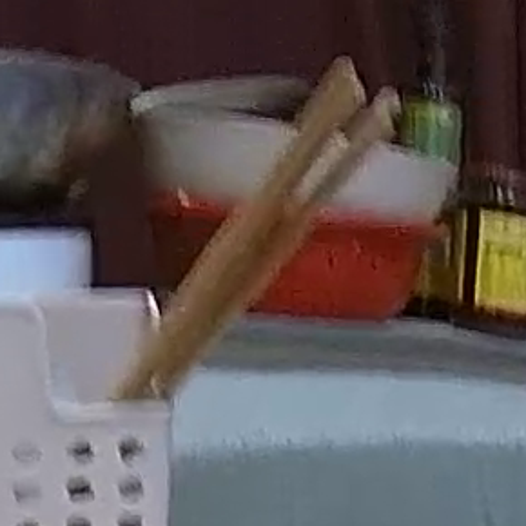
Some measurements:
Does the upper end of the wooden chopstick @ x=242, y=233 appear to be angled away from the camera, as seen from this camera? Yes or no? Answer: No
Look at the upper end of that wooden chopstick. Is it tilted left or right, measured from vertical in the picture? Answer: Right
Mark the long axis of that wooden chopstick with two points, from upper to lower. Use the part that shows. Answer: x=362, y=68 and x=125, y=404
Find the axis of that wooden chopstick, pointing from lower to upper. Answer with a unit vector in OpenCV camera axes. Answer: [0.54, -0.79, -0.29]
